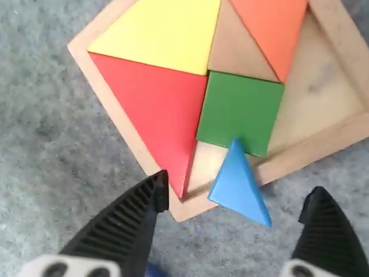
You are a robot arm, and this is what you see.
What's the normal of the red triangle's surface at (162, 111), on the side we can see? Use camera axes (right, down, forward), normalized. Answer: [-0.32, 0.23, -0.92]
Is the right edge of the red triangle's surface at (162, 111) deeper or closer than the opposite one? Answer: closer
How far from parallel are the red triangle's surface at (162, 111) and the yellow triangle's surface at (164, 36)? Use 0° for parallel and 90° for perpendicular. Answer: 3°
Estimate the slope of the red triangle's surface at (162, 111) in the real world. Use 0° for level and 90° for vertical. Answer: 5°
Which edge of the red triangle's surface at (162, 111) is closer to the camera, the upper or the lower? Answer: upper
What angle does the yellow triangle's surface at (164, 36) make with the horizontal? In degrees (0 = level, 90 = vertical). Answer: 8°
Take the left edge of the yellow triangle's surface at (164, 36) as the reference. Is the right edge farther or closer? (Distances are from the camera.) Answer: closer
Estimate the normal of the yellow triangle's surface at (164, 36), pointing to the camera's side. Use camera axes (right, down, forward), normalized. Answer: [-0.33, 0.29, -0.90]
